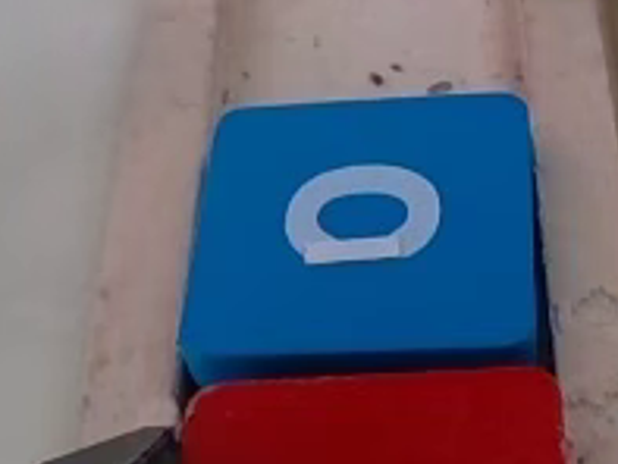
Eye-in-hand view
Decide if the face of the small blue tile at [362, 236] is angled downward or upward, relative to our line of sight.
Upward.

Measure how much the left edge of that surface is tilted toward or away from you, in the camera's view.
Away from me by 6 degrees.

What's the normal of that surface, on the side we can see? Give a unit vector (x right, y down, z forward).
(-0.11, -0.68, -0.73)

